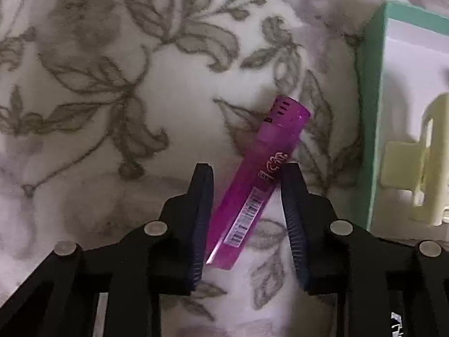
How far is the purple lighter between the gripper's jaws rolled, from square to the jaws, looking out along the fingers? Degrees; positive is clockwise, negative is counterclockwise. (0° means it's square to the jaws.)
30
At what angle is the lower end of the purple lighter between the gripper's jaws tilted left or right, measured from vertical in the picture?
Left by 27°
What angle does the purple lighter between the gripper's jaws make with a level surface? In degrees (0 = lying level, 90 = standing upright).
2°
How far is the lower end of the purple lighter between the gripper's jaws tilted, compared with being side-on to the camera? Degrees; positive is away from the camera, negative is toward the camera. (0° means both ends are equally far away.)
0
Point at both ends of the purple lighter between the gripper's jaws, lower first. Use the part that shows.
(210, 265) and (293, 100)
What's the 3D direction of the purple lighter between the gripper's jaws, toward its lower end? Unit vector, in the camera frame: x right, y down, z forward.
x=-0.45, y=0.89, z=0.00
